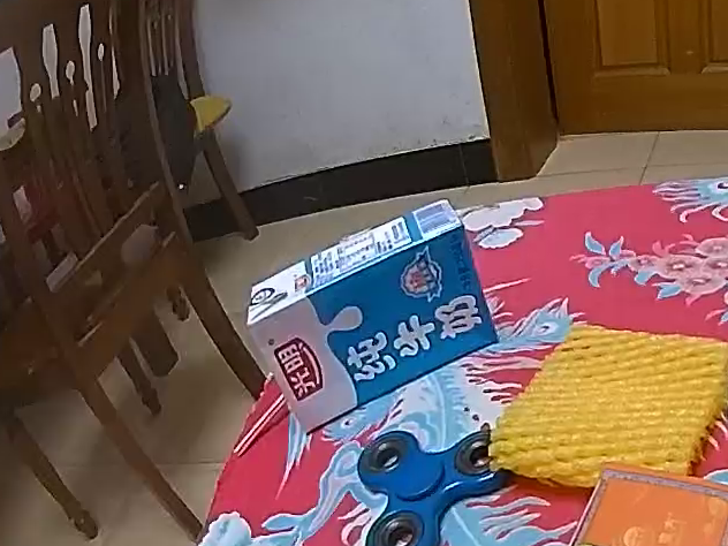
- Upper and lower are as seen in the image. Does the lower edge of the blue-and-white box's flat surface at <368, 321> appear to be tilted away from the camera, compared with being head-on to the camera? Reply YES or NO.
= YES
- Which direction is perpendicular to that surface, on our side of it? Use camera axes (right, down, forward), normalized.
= [0.12, 0.39, -0.91]
